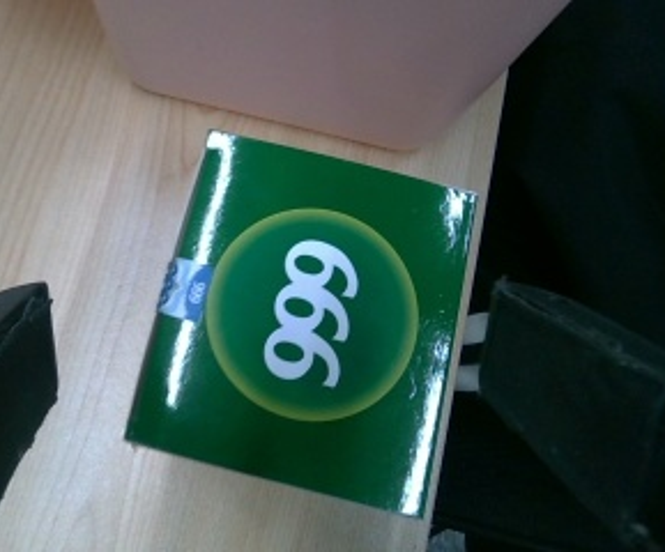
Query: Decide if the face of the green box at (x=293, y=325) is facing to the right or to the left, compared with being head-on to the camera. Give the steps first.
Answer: Normal (right, down, forward): (0.23, -0.20, -0.95)
Result: To the right.
